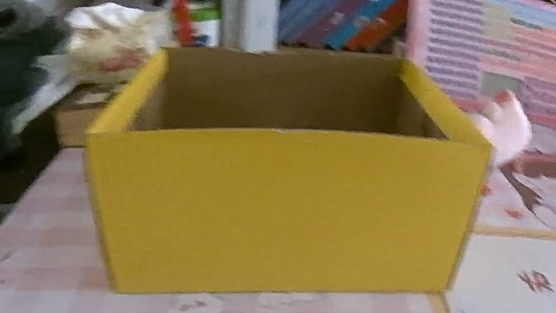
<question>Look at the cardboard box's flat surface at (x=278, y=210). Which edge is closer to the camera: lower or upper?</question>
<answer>upper</answer>
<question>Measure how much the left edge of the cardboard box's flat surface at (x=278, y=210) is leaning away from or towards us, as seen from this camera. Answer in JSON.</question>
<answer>{"direction": "towards", "degrees": 2}</answer>
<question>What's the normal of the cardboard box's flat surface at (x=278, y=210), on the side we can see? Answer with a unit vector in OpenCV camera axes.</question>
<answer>(0.02, 0.44, -0.90)</answer>
